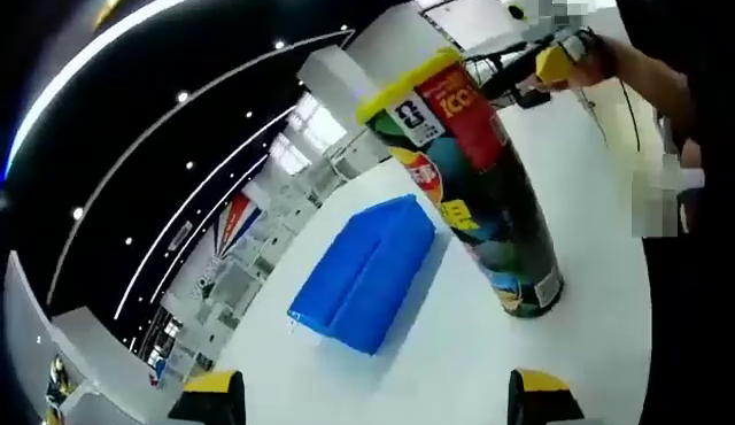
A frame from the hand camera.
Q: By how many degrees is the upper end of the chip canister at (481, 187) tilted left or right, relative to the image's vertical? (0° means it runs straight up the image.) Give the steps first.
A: Ends: upper (401, 72); lower (536, 316)
Result: 29° left
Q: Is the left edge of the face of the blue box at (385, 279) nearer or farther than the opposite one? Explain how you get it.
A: Normal (right, down, forward): [0.58, -0.14, -0.80]
Result: Nearer
